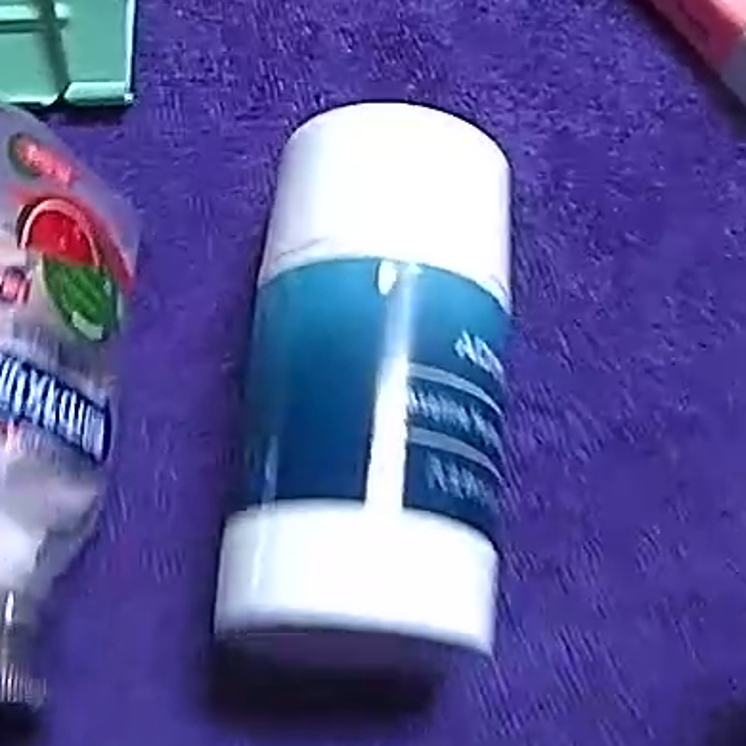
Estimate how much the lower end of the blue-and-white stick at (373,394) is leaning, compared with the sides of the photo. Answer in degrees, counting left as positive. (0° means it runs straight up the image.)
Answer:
4
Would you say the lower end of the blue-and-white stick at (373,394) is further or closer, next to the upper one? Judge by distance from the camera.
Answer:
closer
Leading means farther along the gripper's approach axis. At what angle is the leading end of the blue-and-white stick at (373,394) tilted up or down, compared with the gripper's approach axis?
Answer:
42° up
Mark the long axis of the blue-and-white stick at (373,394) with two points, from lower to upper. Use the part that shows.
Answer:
(354,686) and (394,101)
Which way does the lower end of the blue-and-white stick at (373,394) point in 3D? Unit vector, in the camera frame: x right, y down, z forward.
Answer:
[-0.06, 0.91, -0.40]
